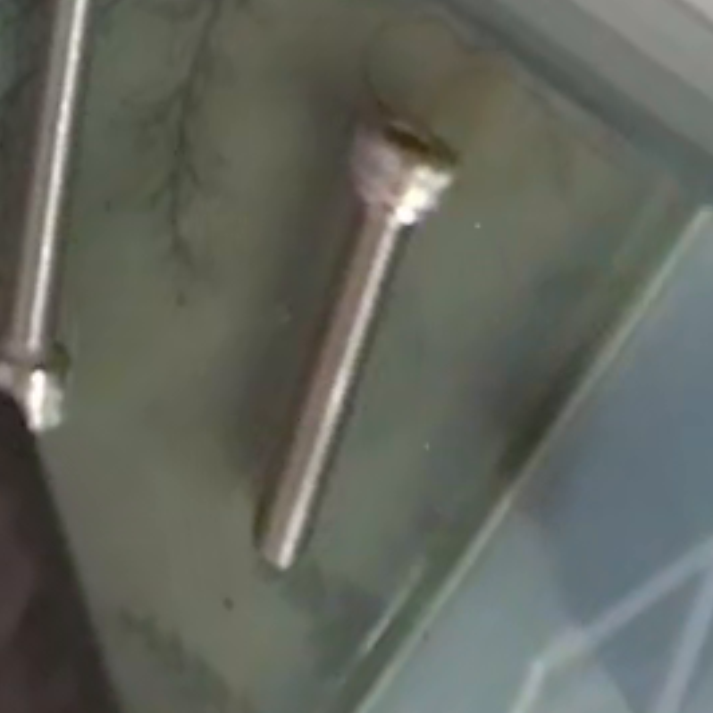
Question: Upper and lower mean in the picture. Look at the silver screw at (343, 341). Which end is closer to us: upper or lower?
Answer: The upper end

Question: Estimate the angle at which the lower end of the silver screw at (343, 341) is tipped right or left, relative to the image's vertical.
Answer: 17 degrees left

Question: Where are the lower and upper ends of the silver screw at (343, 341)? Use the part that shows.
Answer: (272, 568) and (409, 130)

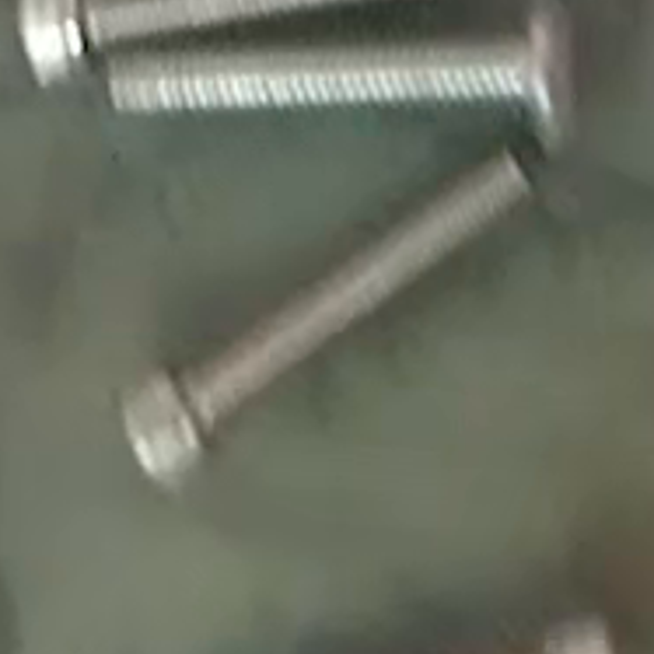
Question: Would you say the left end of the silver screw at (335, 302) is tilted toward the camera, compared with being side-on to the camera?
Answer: No

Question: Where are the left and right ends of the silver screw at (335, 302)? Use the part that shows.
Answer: (129, 448) and (536, 158)

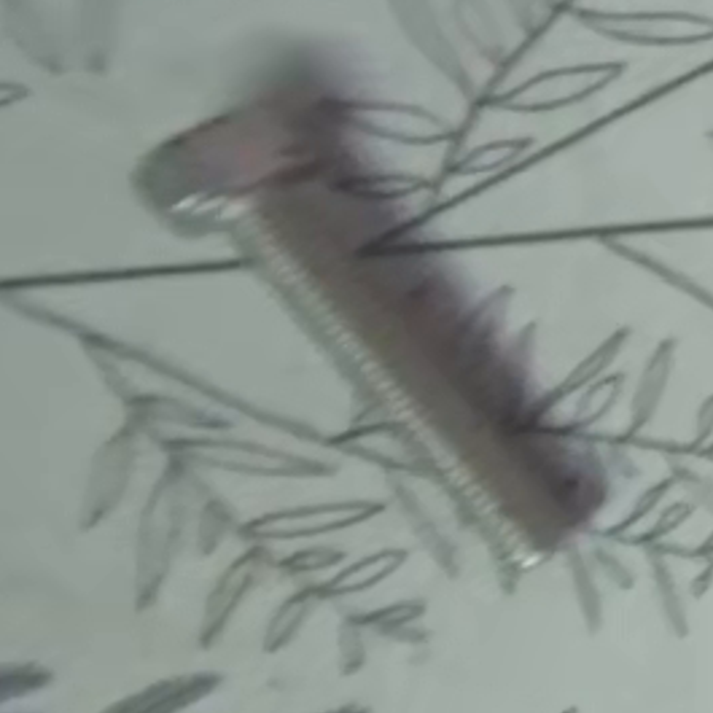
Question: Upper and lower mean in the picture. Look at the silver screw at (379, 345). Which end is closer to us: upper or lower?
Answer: The lower end

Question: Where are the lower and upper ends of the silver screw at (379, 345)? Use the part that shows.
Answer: (561, 545) and (184, 131)

